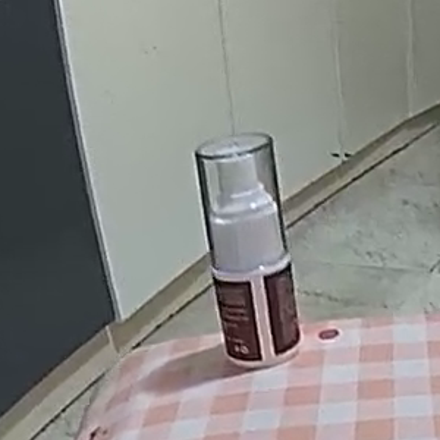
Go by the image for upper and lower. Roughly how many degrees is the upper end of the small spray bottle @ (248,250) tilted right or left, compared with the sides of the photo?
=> 8° left.
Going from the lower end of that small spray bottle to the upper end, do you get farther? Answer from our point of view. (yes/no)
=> No.
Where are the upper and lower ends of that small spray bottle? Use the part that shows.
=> (234,135) and (264,365)
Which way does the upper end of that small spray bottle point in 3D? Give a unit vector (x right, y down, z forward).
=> (-0.16, -0.98, -0.14)
